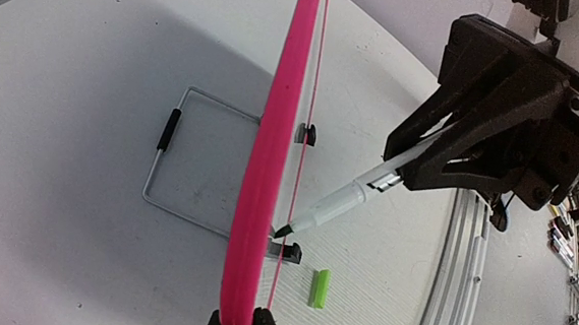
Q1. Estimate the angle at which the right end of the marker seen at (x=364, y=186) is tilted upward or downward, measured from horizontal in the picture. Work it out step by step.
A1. Ends: right (x=449, y=129); left (x=275, y=239)
Result: up by 33°

